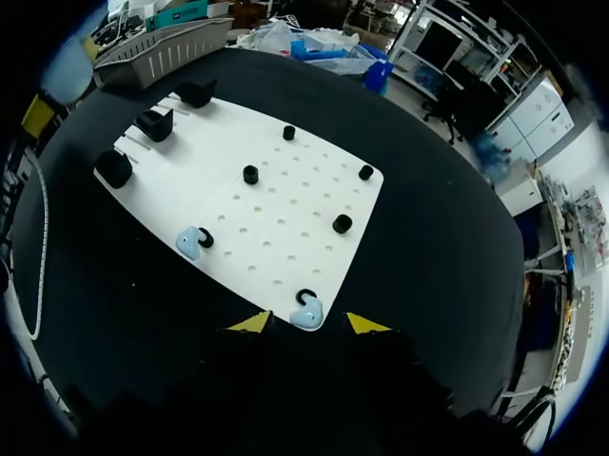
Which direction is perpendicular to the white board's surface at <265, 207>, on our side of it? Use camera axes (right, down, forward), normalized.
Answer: (0.18, -0.35, -0.92)
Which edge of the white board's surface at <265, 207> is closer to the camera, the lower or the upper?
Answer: The lower edge
